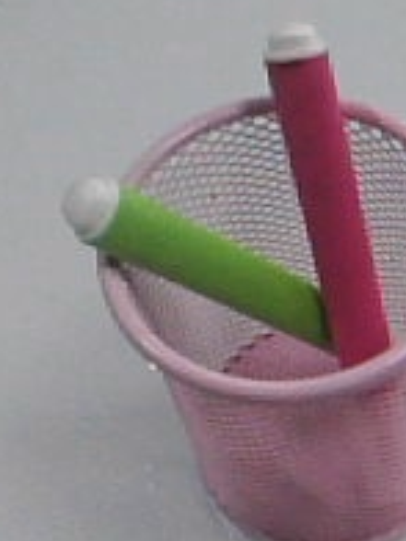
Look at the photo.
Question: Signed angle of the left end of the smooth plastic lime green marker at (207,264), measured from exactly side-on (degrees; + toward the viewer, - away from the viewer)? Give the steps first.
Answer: Ends: left (65,195); right (340,328)
Axis, right to left (right, down, forward): [-0.68, -0.31, -0.67]
Result: 43

